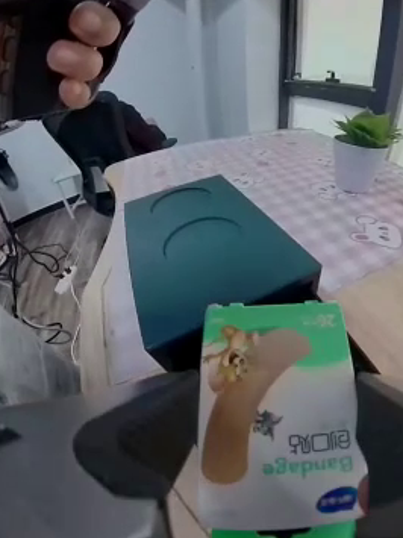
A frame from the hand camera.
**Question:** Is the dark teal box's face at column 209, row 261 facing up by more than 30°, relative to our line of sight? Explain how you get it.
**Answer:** Normal (right, down, forward): (-0.21, -0.70, -0.68)
Result: Yes

